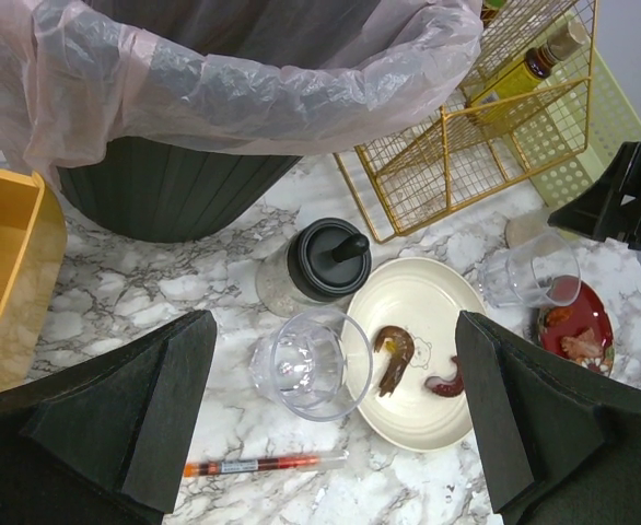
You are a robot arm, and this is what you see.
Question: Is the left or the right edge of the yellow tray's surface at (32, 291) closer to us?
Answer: the left edge

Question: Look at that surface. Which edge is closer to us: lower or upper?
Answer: the upper edge

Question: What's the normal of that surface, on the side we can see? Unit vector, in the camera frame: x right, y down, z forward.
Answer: [0.92, 0.21, 0.33]

